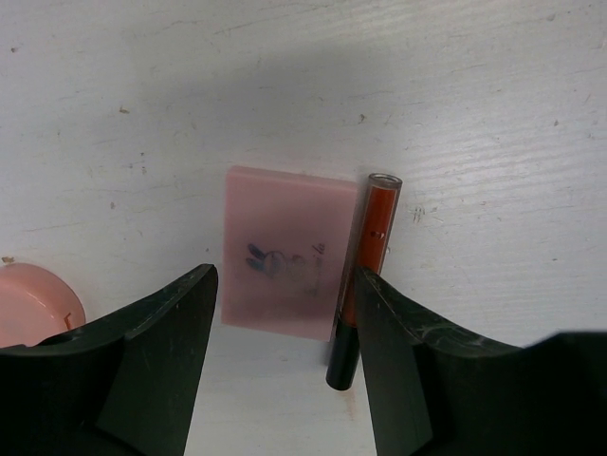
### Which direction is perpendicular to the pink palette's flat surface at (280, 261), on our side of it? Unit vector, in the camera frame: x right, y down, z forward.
(-0.12, 0.38, -0.92)

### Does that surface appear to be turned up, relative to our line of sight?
No.

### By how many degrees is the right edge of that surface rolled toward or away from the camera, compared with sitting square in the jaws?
7° toward.

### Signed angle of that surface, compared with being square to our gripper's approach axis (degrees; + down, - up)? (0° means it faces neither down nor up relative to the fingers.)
-28

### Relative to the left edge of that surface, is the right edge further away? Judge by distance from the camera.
No.

